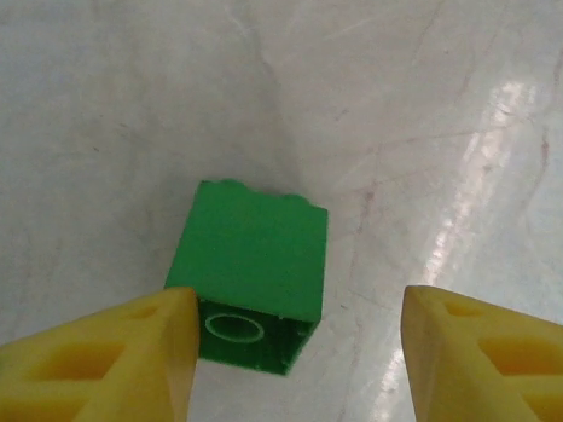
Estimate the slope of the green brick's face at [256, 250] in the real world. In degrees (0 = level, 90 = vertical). 50 degrees.
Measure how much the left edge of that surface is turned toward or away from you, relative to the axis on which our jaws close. 11 degrees toward.
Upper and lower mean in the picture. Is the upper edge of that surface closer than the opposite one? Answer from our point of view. Nope.
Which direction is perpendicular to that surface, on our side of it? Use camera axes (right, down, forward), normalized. [0.16, -0.60, -0.78]
